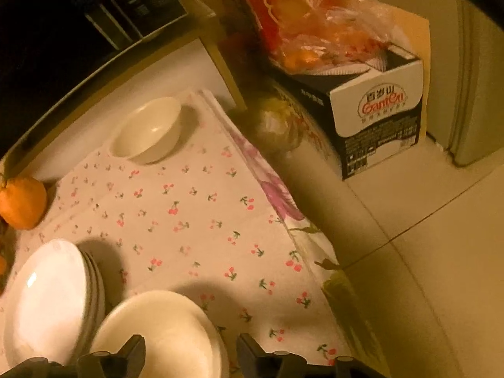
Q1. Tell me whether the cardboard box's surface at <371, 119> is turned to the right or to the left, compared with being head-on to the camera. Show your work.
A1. Normal (right, down, forward): x=0.35, y=0.65, z=-0.68
Result: To the right

